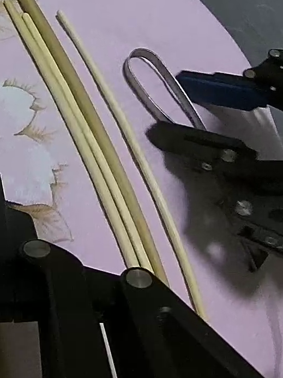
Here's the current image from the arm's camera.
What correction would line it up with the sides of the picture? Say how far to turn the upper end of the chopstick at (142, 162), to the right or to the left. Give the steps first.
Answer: Ends: upper (58, 12); lower (202, 319)
Result: Turn it 25° right.
